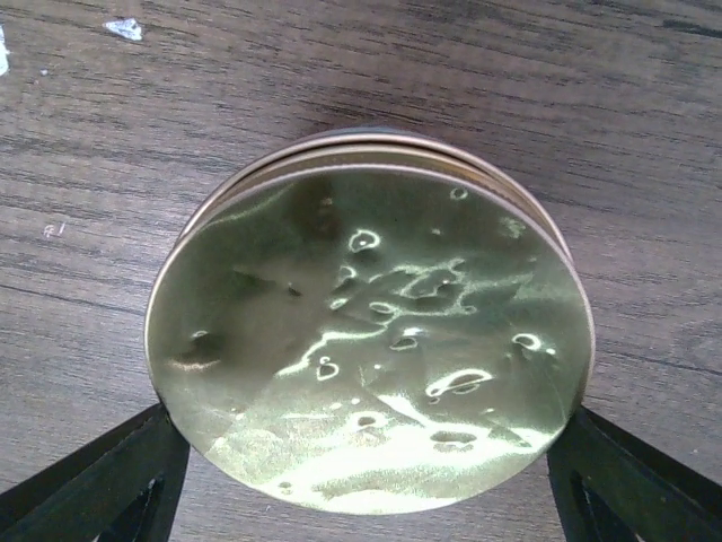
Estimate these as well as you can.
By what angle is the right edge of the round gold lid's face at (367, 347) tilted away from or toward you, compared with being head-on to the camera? 0°
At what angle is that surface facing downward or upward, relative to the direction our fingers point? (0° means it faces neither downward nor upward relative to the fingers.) 3° up
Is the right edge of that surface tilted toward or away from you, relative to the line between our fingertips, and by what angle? 0°
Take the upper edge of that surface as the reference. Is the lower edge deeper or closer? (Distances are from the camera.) Deeper
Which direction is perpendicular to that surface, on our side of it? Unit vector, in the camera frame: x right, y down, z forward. (-0.02, 0.38, -0.93)
